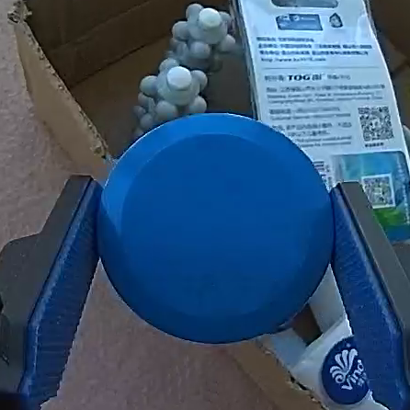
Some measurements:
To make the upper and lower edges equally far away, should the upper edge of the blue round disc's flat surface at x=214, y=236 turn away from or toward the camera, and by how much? turn it 3° toward the camera
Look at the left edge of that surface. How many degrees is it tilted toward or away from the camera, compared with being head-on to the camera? 2° toward
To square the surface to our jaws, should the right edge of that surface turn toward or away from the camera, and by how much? turn it 2° toward the camera
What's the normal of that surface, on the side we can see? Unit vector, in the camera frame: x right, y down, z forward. (0.03, -0.11, -0.99)
